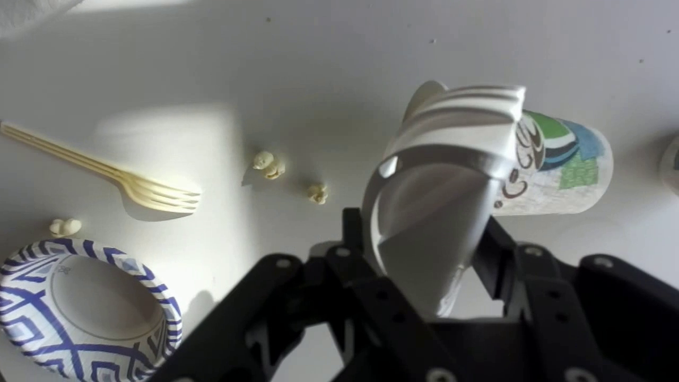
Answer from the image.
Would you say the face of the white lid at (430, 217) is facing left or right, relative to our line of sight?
left
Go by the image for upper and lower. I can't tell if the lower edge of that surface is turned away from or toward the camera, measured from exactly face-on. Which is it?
away
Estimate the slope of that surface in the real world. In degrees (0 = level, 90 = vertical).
23°
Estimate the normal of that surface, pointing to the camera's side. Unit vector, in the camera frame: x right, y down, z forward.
[-0.38, 0.28, -0.88]
